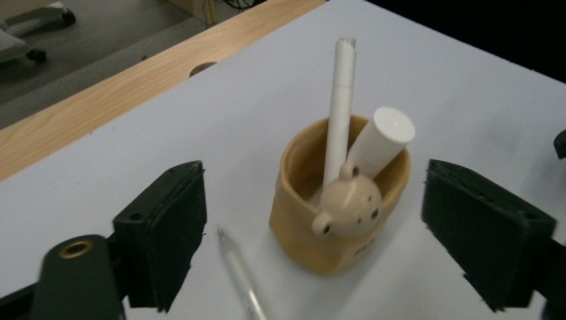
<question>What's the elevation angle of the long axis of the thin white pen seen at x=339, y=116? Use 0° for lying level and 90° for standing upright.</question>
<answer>36°.</answer>
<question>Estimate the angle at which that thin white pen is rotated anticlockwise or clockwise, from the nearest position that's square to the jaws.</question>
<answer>Clockwise by 7°.</answer>
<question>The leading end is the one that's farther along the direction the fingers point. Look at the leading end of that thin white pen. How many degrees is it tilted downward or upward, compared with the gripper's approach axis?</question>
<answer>Upward by 73°.</answer>
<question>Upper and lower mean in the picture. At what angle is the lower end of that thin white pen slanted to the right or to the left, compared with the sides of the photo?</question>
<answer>To the left by 7°.</answer>
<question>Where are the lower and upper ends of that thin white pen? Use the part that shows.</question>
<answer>x=331, y=188 and x=349, y=37</answer>
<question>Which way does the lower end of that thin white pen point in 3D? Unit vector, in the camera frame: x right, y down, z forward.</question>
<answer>x=-0.12, y=0.99, z=0.01</answer>
